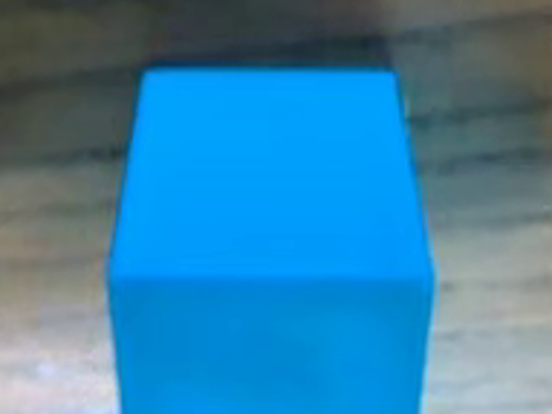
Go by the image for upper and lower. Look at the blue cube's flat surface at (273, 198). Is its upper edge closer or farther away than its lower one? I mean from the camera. Farther away.
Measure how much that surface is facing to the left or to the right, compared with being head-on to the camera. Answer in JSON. {"direction": "none", "degrees": 0}
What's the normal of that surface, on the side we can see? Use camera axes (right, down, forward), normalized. x=0.00, y=-0.67, z=-0.74
